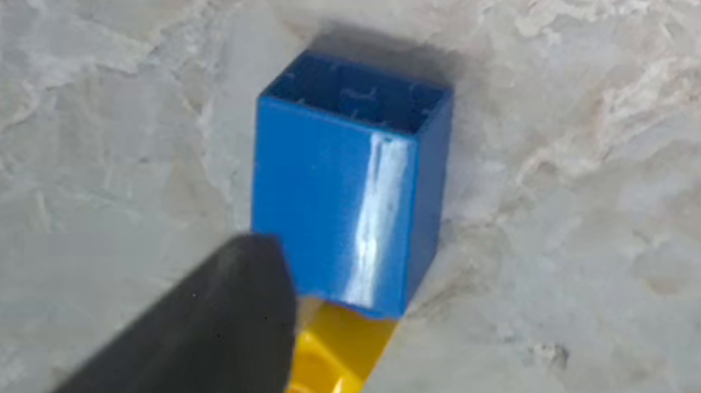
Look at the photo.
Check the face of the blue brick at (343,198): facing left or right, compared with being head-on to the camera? Left
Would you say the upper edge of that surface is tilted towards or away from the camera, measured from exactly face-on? Towards
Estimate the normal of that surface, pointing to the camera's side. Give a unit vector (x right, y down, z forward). x=-0.43, y=0.58, z=-0.69
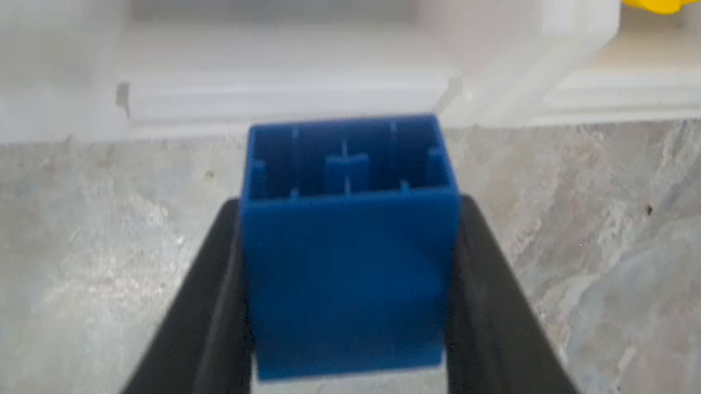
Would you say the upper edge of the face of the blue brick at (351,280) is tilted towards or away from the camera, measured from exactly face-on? Towards
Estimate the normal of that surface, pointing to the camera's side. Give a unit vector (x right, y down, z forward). x=0.08, y=0.66, z=-0.74
